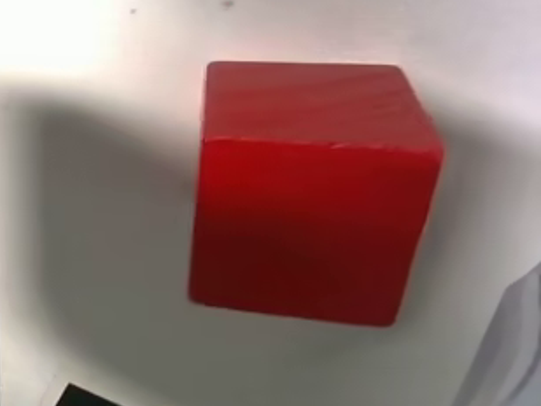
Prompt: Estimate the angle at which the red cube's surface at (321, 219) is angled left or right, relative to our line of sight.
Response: 6 degrees right

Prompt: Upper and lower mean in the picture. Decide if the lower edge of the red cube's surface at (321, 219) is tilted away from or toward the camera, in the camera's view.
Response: away

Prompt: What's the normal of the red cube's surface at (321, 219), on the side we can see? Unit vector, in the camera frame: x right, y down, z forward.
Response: (0.04, 0.46, -0.89)

